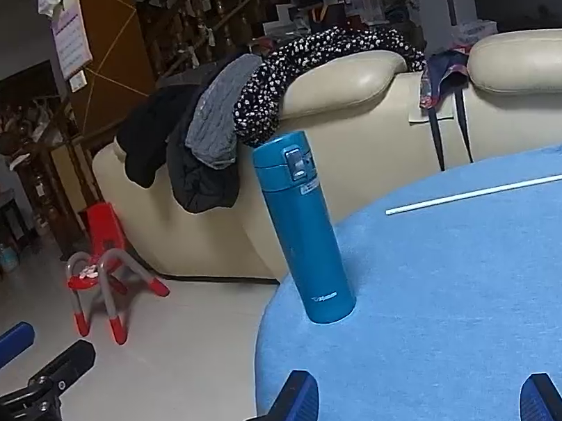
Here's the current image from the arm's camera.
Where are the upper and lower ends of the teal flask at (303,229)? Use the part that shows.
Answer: (275,137) and (335,321)
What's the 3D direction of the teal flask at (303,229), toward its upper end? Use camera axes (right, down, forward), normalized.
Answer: [-0.30, -0.87, -0.39]
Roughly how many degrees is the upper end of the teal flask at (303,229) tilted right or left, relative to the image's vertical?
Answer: 18 degrees left
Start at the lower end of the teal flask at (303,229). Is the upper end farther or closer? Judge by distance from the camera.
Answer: Closer
